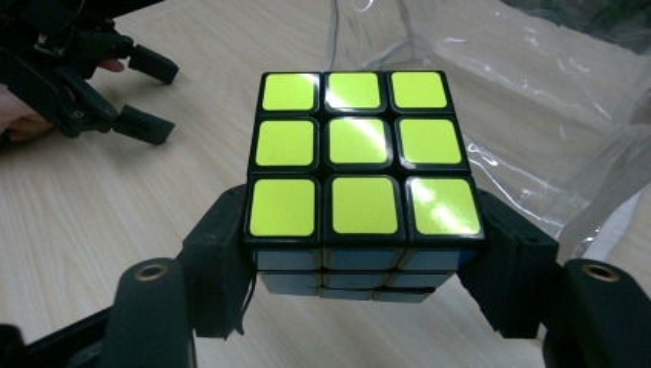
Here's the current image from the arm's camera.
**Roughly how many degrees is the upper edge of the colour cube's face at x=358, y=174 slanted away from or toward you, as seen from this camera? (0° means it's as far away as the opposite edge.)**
30° away from me

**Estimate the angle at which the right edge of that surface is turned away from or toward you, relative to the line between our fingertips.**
1° toward me

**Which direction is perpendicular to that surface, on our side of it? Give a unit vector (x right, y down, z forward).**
(0.00, -0.47, -0.88)

